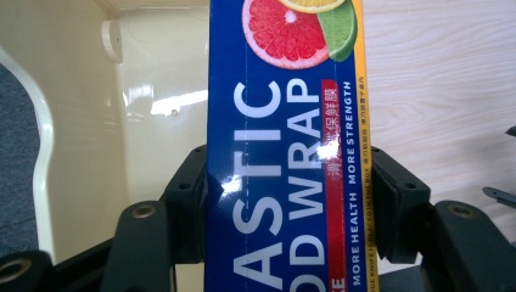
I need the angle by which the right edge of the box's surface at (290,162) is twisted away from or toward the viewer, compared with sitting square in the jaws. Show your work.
Normal (right, down, forward): [0.02, -0.14, -0.99]
Line between the fingertips: [1.00, 0.00, 0.00]
Result: away by 1°
